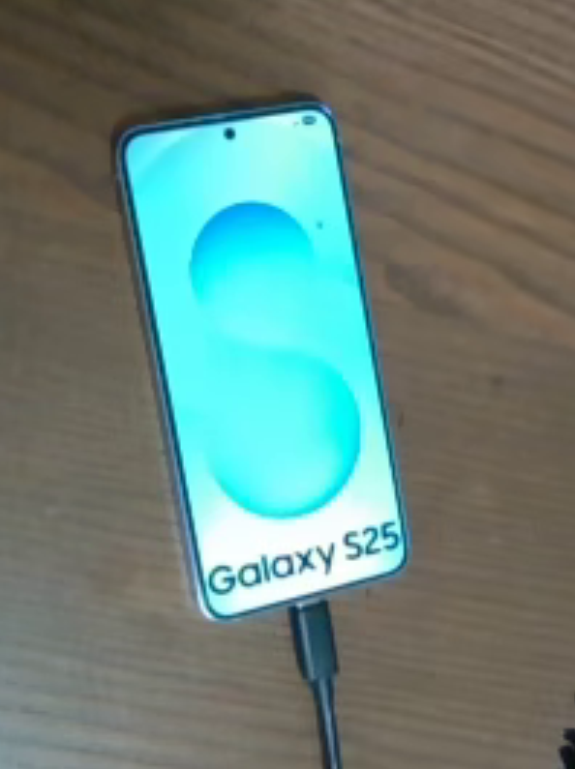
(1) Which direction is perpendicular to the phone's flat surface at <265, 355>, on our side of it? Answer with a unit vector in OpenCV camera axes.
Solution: (0.43, -0.01, -0.90)
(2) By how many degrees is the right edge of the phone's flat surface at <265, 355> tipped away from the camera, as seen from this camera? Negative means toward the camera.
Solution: 24
